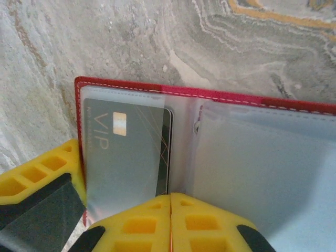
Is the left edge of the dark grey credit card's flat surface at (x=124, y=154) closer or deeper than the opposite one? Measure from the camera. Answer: Deeper.
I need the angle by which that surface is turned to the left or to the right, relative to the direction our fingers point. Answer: To the left by 27°.
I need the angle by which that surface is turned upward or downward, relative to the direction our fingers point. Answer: Upward by 15°.
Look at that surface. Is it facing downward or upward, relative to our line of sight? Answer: Downward.
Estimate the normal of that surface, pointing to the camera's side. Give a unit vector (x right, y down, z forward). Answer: (-0.45, 0.17, -0.88)
